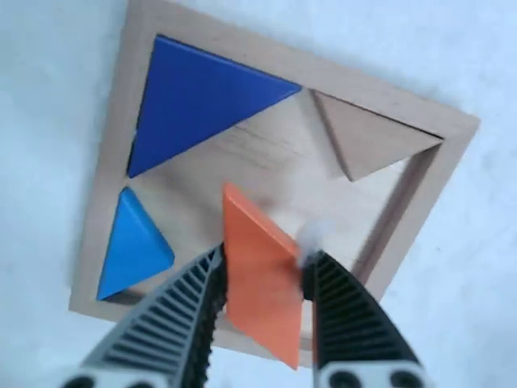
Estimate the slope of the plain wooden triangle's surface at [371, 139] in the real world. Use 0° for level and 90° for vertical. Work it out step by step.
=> Normal (right, down, forward): [0.10, 0.32, -0.94]
Up: [0.05, 0.34, -0.94]
Result: 3 deg
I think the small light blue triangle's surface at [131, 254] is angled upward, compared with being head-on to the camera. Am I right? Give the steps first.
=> Normal (right, down, forward): [0.02, 0.30, -0.95]
Result: nope
